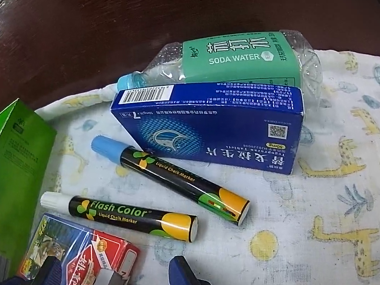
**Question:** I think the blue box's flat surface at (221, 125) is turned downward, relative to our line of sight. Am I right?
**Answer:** Yes

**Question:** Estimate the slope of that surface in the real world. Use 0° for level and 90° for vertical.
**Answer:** 88°

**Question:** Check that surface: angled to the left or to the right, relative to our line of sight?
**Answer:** Left

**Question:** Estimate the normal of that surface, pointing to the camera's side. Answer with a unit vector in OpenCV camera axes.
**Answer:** x=-0.26, y=0.80, z=-0.54

